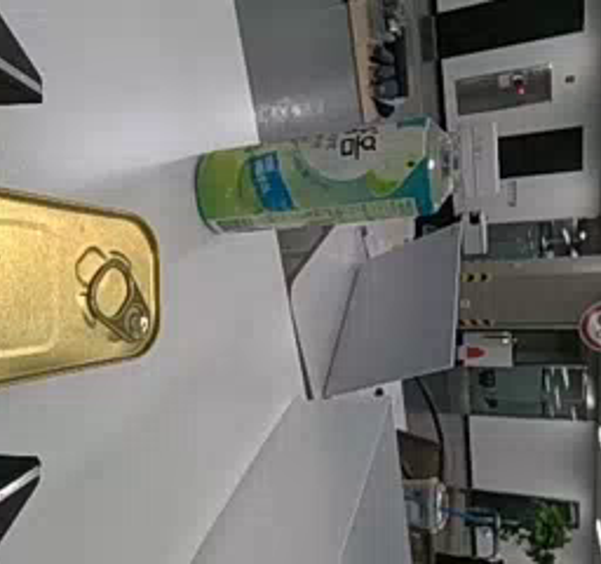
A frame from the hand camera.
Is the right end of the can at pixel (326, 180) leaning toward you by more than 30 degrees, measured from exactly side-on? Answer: nope
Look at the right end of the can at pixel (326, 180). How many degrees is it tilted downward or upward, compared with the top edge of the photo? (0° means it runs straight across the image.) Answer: 8 degrees up
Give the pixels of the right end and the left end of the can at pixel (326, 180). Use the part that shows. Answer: (461, 160) and (197, 199)
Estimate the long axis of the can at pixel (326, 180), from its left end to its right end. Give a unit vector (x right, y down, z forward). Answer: (0.94, -0.07, -0.34)
